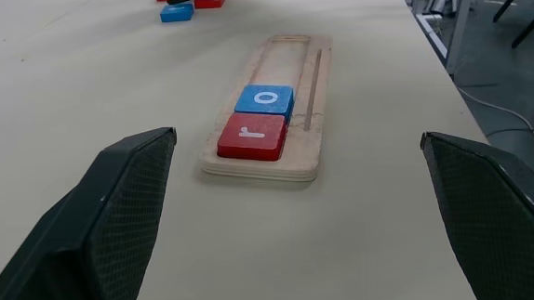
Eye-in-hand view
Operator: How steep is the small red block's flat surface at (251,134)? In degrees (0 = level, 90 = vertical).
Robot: 2 deg.
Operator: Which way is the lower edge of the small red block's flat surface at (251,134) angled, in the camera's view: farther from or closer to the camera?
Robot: Closer.
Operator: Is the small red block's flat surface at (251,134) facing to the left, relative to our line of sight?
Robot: Yes.
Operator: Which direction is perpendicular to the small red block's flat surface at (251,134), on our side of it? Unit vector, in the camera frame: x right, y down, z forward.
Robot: x=-0.10, y=-0.76, z=-0.64
